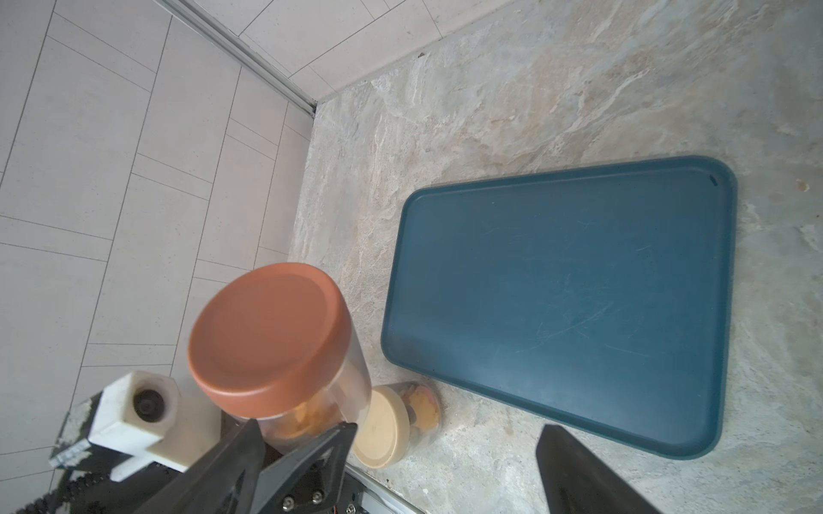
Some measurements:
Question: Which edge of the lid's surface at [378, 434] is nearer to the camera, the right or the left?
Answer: the right edge

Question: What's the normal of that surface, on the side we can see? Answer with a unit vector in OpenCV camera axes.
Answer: [-0.55, -0.21, -0.81]

